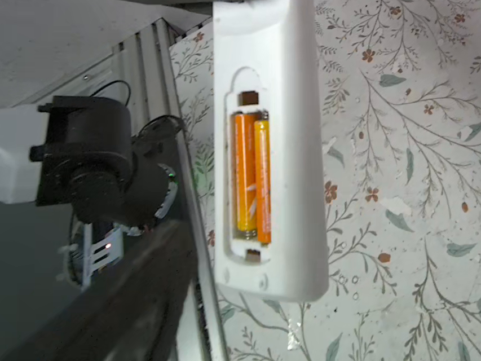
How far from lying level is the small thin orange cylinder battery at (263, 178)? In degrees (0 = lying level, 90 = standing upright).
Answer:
32°.
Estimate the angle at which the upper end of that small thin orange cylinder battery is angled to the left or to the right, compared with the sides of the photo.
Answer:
1° to the left.
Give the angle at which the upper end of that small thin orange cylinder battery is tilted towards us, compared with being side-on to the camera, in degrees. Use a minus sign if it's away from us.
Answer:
10
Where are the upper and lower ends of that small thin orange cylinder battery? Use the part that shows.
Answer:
(261, 118) and (264, 244)
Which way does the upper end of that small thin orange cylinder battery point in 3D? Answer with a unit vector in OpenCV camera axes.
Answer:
(-0.07, -0.98, -0.17)
